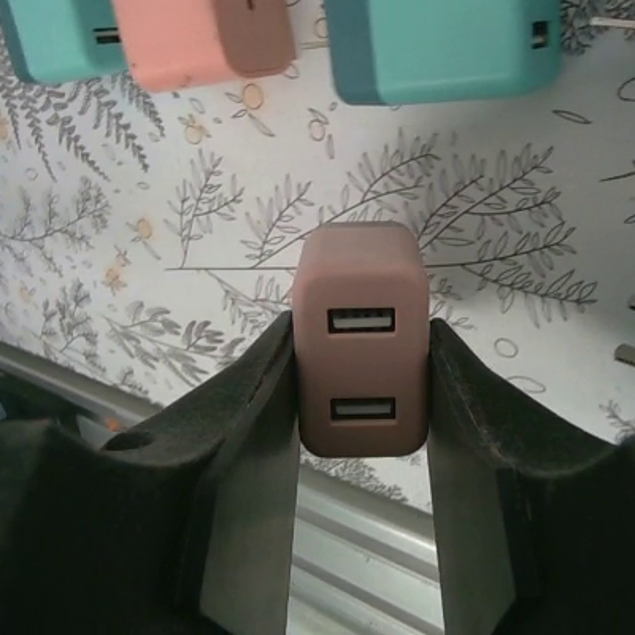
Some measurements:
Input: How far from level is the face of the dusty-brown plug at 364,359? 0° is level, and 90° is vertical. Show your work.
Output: Normal (right, down, forward): [-0.08, 0.31, -0.95]
Up: [-0.63, 0.40, -0.66]
Result: 37 degrees
